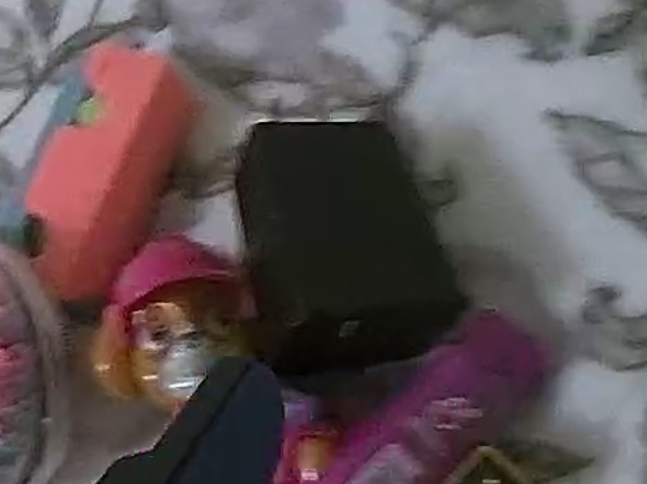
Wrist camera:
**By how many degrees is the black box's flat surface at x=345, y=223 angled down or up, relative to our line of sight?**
up by 33°

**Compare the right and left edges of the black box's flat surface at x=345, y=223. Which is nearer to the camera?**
left

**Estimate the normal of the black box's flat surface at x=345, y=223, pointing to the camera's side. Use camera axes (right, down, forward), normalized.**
(0.18, -0.52, -0.84)

